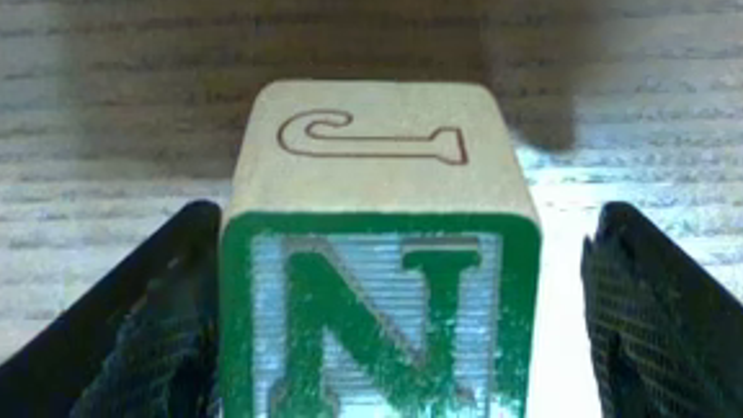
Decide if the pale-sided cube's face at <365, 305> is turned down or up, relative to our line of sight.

Down.

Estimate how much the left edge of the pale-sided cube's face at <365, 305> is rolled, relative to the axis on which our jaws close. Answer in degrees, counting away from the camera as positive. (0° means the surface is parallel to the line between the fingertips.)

-3

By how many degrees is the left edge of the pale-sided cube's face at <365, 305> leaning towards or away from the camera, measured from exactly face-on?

0 deg.

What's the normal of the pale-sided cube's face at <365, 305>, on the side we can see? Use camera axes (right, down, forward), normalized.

[0.01, 0.45, -0.90]

